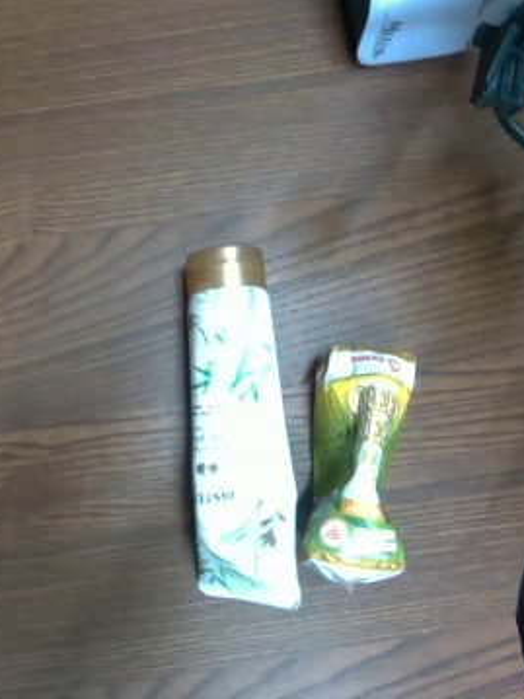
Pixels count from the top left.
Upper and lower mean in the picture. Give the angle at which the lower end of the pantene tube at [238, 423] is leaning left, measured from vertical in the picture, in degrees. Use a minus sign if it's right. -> -6
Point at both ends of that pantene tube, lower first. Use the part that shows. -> [256, 610] and [221, 248]
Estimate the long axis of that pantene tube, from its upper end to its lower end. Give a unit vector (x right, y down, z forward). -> x=0.10, y=0.99, z=-0.12
